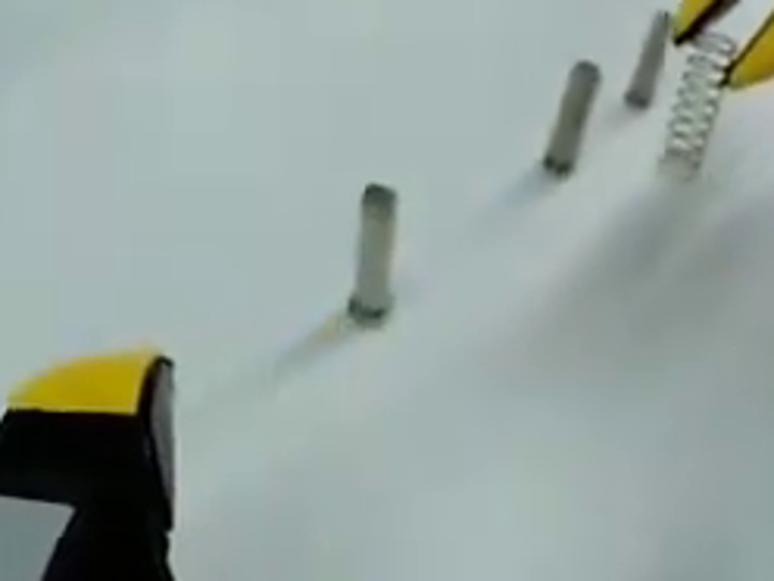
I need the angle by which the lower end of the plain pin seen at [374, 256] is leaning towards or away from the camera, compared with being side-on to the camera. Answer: Away from the camera by 48°
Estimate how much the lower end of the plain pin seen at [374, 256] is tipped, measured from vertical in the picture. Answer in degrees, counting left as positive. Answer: 4
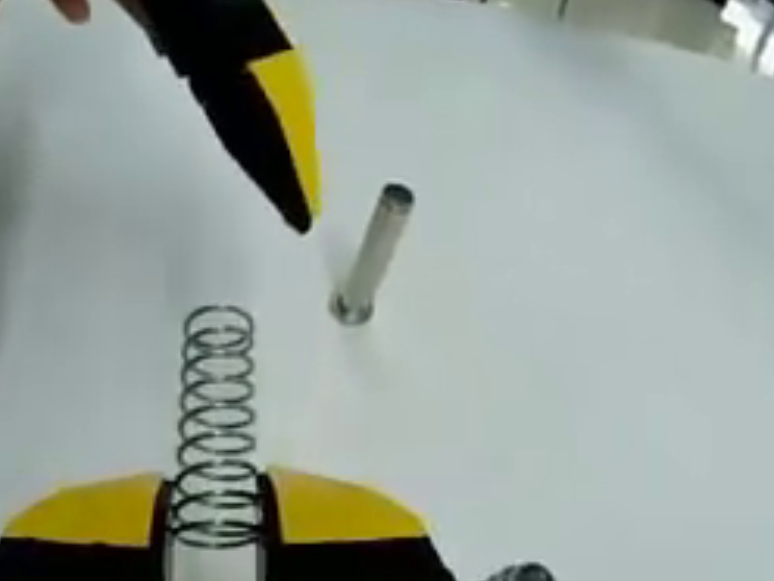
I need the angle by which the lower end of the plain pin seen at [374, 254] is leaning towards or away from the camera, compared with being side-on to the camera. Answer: Away from the camera by 43°
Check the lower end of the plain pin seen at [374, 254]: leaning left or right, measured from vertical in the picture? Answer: Left
